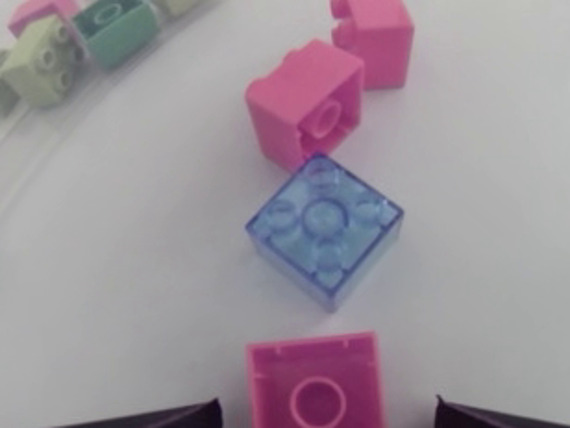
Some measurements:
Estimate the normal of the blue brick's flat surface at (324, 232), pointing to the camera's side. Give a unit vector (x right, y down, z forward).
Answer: (-0.13, -0.41, -0.90)
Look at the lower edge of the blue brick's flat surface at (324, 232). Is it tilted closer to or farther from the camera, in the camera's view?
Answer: Closer
